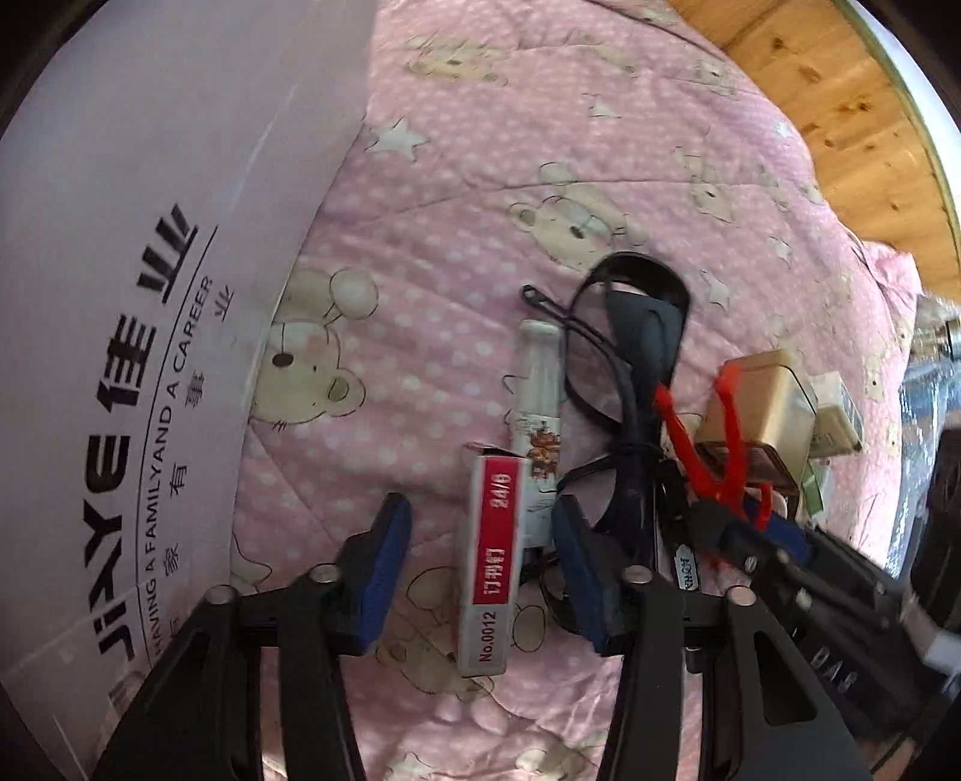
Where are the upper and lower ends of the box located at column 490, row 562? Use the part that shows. column 499, row 446 and column 478, row 677
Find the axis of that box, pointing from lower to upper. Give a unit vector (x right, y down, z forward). [0.08, -0.99, 0.13]
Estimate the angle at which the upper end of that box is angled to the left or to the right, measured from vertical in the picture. To the right by 5°.
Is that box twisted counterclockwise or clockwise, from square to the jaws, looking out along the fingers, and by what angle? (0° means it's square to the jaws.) Clockwise by 4°.
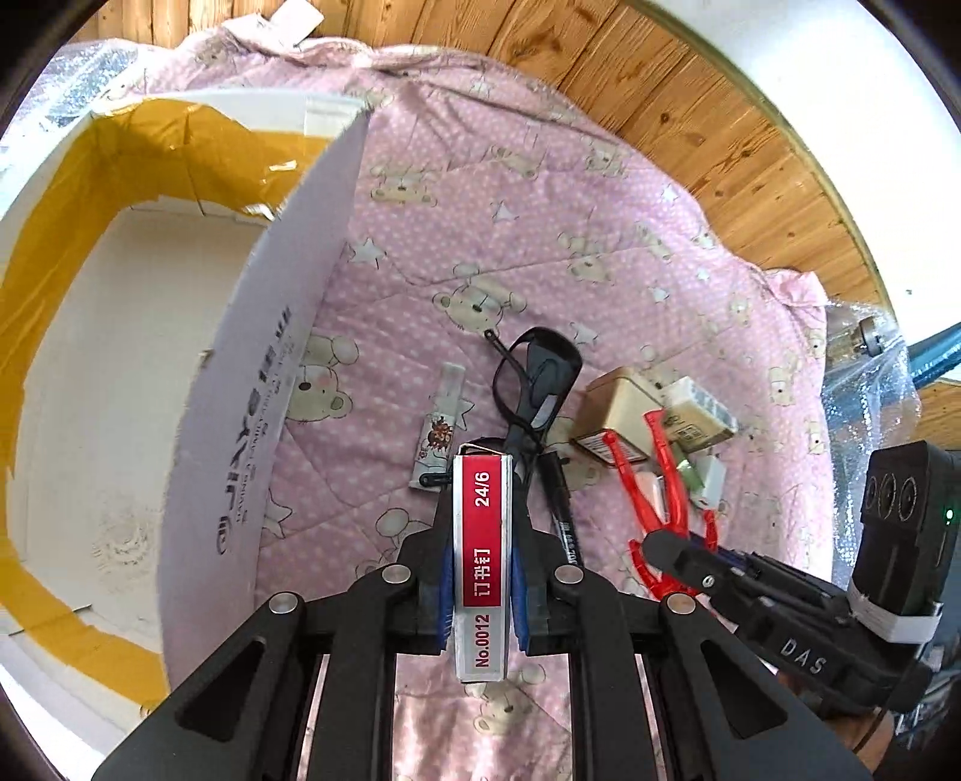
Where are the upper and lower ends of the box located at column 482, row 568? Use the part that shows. column 479, row 452 and column 486, row 682
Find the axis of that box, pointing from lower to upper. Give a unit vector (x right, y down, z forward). [-0.03, -0.99, 0.15]
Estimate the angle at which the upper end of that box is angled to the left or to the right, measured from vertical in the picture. To the left by 2°.
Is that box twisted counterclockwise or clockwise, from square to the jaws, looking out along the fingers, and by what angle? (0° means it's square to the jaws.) Counterclockwise by 2°.
